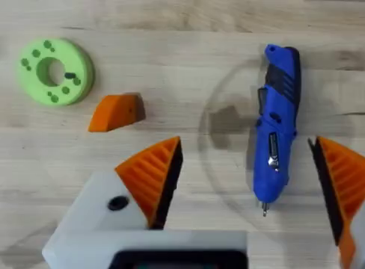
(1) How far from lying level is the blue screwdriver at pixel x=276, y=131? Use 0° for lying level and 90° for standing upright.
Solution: 3 degrees.
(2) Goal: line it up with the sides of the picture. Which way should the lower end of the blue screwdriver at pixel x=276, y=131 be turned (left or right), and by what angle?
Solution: Turn it right by 7 degrees.
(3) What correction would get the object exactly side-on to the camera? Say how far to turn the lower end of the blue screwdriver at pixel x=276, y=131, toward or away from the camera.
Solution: Turn it toward the camera by 4 degrees.
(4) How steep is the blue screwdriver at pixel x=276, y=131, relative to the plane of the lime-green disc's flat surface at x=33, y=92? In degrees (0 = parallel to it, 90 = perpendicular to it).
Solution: 3 degrees.
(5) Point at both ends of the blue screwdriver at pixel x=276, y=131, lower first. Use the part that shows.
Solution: x=265, y=216 and x=286, y=45
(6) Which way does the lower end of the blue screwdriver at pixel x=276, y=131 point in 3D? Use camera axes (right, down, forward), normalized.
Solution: [-0.09, 0.99, 0.12]
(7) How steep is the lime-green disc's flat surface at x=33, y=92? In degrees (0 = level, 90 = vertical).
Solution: 1 degree.
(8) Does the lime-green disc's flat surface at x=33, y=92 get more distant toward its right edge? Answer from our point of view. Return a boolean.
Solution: False
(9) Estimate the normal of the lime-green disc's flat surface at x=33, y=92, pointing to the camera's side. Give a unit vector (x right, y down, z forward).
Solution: [-0.21, 0.15, -0.97]
